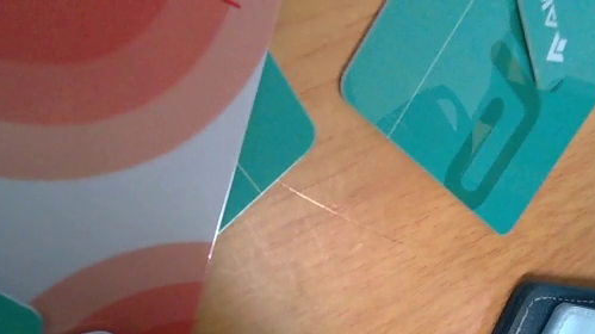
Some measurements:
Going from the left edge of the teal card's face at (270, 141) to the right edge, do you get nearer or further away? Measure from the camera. further away
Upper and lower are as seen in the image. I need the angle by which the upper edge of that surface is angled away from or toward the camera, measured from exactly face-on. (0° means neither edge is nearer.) 13° toward
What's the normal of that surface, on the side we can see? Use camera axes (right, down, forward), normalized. x=0.49, y=0.25, z=-0.84
